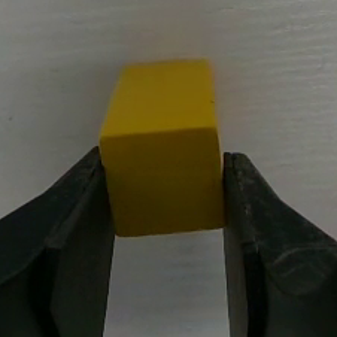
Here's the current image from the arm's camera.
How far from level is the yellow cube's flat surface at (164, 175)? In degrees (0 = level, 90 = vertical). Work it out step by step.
Normal (right, down, forward): [-0.04, 0.47, -0.88]
Up: [0.00, 0.46, -0.89]
Result: 3°
